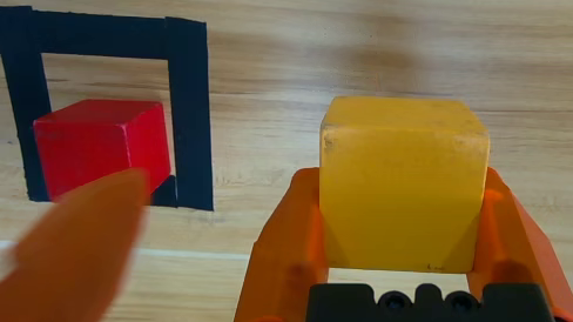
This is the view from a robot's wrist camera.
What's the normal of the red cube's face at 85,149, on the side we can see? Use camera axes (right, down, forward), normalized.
(-0.16, 0.37, -0.91)
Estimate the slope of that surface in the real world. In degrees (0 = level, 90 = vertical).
0°
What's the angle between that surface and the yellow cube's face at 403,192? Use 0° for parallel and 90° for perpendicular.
2°
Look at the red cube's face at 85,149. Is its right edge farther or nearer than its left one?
nearer
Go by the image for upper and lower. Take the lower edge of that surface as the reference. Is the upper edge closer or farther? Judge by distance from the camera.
closer
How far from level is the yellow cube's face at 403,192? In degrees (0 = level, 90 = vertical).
2°
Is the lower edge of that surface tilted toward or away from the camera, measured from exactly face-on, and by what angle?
24° away
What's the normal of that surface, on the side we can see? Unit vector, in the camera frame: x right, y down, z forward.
(-0.19, 0.34, -0.92)
